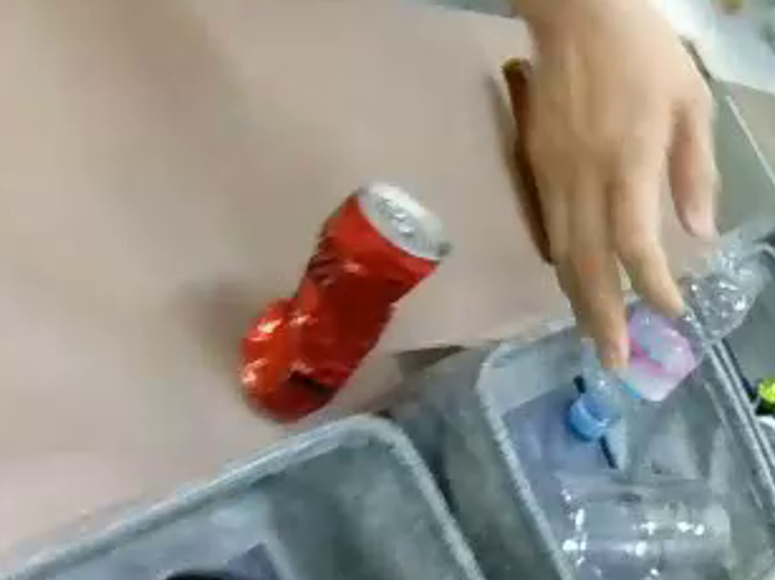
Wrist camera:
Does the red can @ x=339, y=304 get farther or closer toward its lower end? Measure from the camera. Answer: farther
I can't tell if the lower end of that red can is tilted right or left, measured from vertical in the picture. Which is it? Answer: left
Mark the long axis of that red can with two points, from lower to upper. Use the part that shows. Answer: x=267, y=412 and x=412, y=197
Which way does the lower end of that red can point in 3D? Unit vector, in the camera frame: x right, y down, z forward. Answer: x=-0.49, y=0.68, z=0.55
